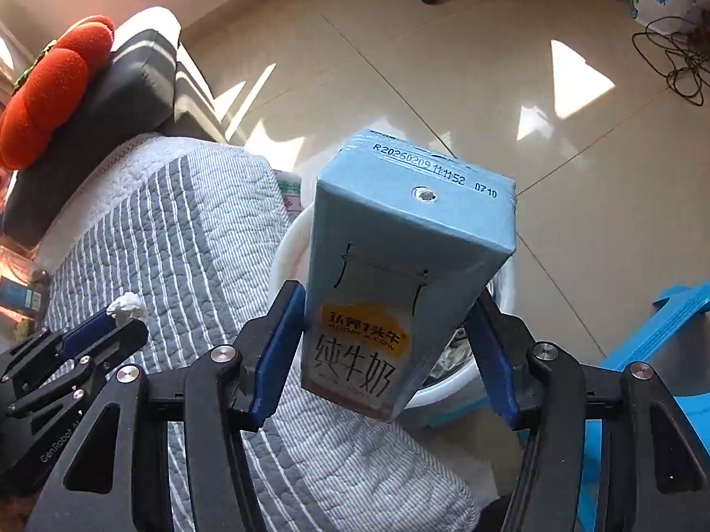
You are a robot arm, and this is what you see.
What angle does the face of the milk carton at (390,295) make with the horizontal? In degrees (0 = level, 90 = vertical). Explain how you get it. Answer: Normal (right, down, forward): [-0.34, 0.62, -0.71]
Up: [-0.29, -0.31, -0.90]
Result: 57°
